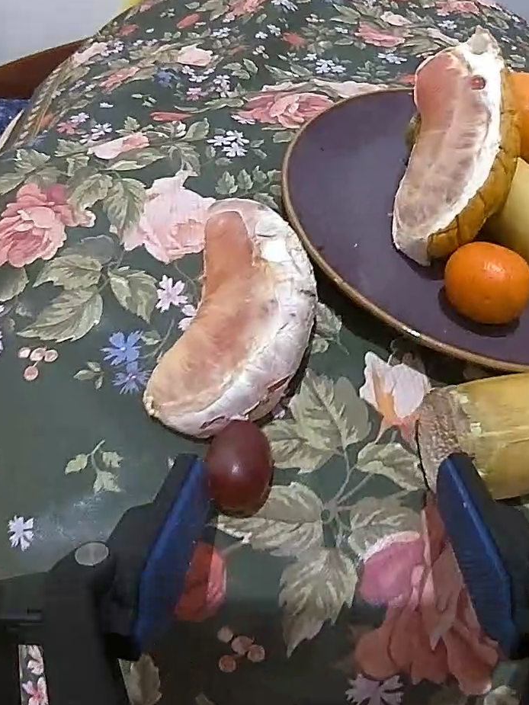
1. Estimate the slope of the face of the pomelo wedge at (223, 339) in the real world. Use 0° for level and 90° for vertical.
17 degrees
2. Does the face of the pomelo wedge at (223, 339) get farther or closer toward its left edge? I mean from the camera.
Farther
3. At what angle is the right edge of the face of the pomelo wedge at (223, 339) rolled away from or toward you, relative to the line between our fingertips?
13 degrees toward
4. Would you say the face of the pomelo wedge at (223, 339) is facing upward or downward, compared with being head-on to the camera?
Up
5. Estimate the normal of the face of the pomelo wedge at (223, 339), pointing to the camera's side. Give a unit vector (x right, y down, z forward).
[-0.32, -0.52, -0.79]
